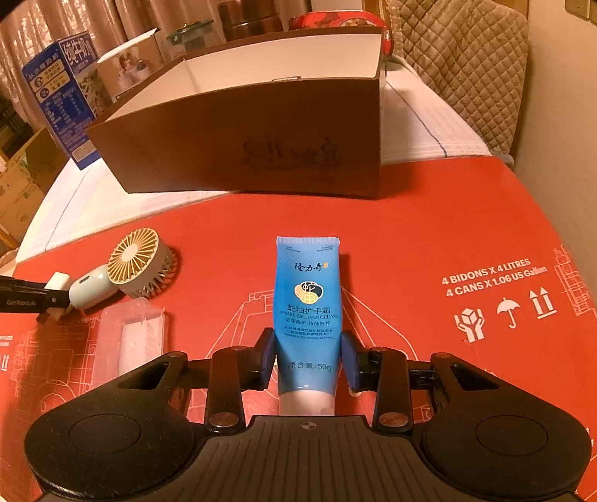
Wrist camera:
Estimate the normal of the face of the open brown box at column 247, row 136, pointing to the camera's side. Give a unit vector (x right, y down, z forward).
[-0.25, 0.82, -0.52]
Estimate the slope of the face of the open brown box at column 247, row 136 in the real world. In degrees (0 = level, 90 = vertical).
89 deg
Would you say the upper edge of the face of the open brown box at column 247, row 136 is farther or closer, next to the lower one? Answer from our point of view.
closer
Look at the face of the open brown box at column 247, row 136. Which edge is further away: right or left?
the left edge
